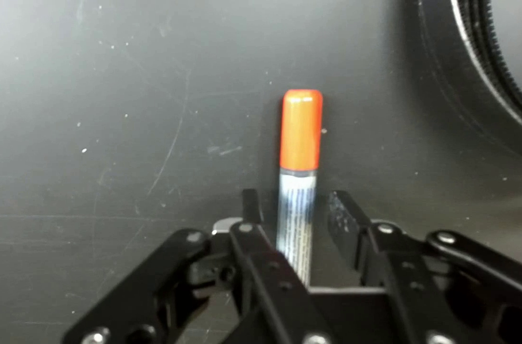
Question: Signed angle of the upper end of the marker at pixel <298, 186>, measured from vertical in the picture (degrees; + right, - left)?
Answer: 2

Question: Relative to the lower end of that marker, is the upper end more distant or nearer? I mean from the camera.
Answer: nearer

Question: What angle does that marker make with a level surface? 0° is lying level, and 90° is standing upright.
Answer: 3 degrees

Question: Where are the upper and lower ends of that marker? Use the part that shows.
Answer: <302, 89> and <294, 283>

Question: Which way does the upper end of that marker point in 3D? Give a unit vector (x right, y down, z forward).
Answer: x=0.01, y=-0.95, z=-0.30

